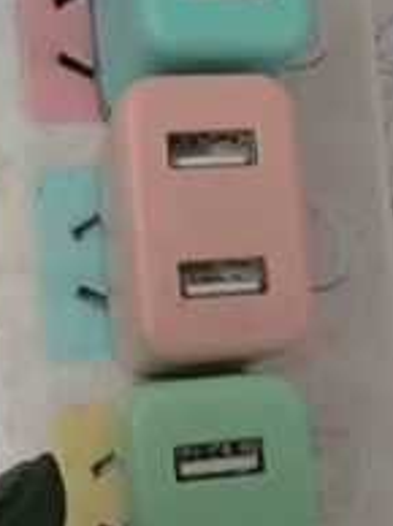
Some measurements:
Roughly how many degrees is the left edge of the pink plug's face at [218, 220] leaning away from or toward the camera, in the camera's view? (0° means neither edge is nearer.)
10 deg toward

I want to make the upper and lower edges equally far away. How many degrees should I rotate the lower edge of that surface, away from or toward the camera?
turn it 9 deg away from the camera

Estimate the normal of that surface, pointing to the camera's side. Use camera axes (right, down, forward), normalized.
(0.15, -0.12, -0.98)

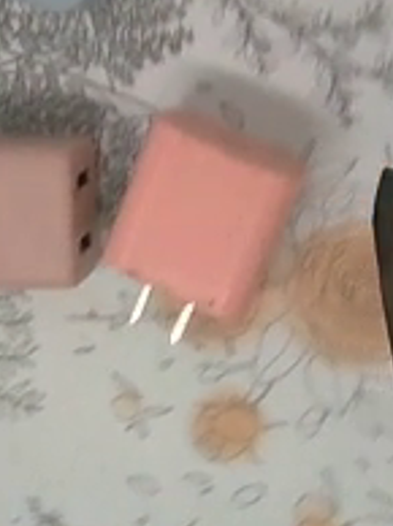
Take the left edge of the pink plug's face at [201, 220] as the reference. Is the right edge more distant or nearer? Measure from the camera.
nearer

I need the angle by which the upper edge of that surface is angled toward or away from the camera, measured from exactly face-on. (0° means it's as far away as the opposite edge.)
12 deg toward

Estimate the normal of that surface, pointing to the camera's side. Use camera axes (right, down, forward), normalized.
(-0.21, 0.25, -0.95)

